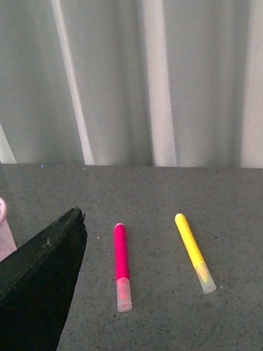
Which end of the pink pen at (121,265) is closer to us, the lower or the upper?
Lower
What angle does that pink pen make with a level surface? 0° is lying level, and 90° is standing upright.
3°
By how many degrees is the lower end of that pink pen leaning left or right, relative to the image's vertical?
4° right
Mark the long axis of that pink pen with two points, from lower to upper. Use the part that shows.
(124,311) and (119,223)
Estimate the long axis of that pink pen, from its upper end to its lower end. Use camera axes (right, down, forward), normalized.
[0.07, 0.59, -0.80]
